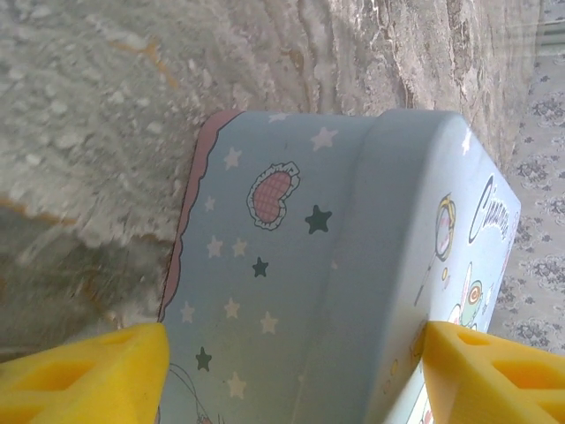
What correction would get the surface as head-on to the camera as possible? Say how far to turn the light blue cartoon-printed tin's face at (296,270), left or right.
Turn it right by 33 degrees
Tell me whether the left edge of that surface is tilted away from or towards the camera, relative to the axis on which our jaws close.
Away from the camera
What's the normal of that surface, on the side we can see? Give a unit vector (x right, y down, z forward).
[-0.58, -0.12, -0.81]
